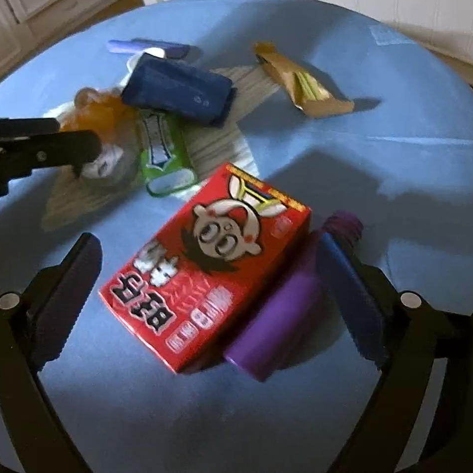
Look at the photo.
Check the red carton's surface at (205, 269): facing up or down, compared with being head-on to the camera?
up

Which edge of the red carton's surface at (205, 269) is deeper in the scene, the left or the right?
the left edge

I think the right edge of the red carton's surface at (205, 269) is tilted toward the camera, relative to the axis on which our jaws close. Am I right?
yes

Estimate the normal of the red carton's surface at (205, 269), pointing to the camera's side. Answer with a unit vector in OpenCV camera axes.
x=-0.09, y=-0.40, z=-0.91

